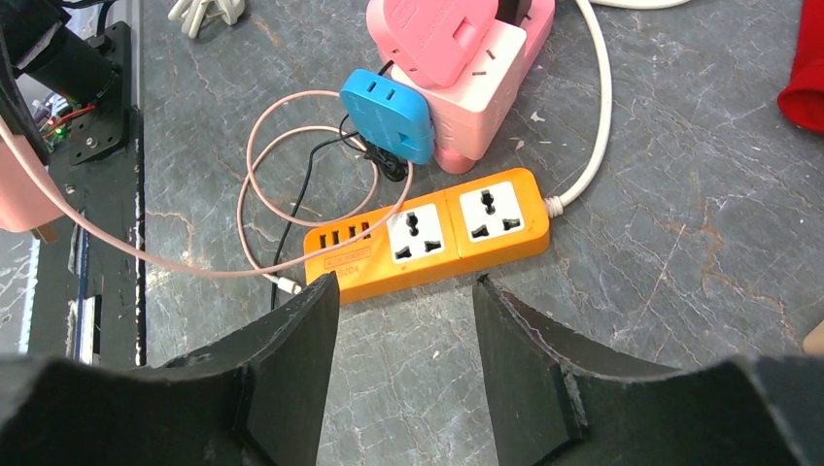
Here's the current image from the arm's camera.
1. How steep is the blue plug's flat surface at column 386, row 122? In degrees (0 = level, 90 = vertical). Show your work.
Normal (right, down, forward): [-0.49, 0.85, -0.19]
Up: [-0.28, -0.36, -0.89]
Result: 90 deg.
